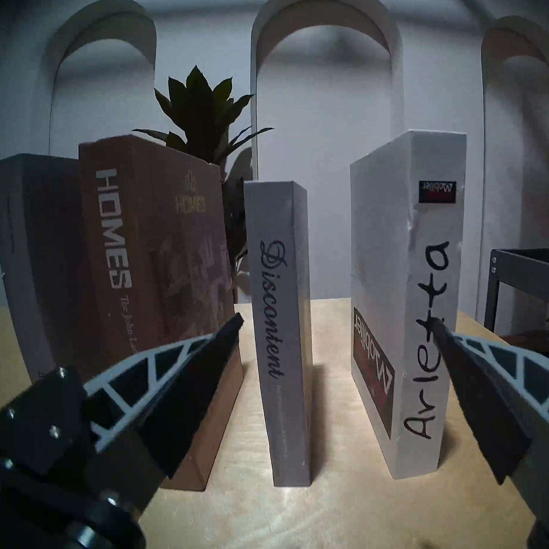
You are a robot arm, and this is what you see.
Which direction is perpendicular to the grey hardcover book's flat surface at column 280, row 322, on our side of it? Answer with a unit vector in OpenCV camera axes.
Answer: (-0.17, 0.25, -0.95)
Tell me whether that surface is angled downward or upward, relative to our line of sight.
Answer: downward
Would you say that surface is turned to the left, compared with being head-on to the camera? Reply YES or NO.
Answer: YES
